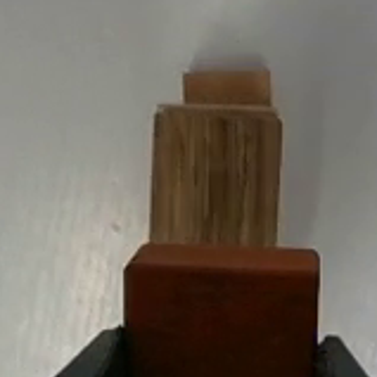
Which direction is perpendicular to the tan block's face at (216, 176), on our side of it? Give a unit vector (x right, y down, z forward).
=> (-0.10, 0.10, -0.99)
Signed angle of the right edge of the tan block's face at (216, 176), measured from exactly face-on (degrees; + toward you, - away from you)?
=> 4
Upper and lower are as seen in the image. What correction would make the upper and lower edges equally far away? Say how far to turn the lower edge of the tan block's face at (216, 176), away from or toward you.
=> turn it toward me by 5°
